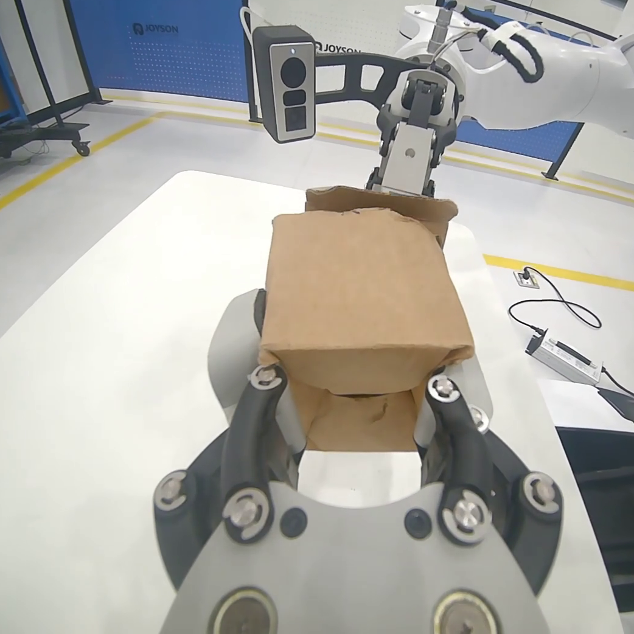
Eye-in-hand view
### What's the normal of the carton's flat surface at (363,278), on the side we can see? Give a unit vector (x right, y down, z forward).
x=-0.07, y=-0.60, z=-0.80

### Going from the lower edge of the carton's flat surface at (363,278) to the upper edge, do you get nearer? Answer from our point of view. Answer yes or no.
No

